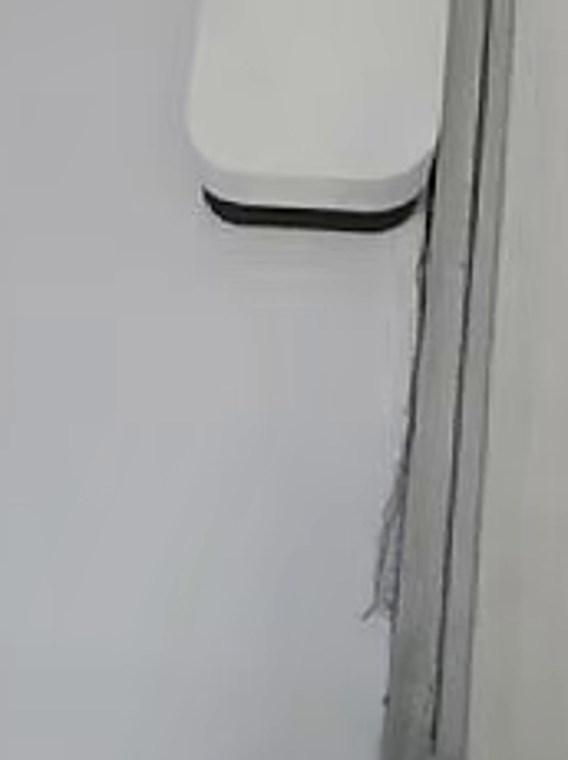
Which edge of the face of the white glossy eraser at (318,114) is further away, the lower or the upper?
the upper edge

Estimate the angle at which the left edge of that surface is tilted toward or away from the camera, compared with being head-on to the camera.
away from the camera by 2°

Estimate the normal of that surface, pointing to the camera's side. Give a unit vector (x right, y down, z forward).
x=-0.03, y=-0.70, z=-0.72

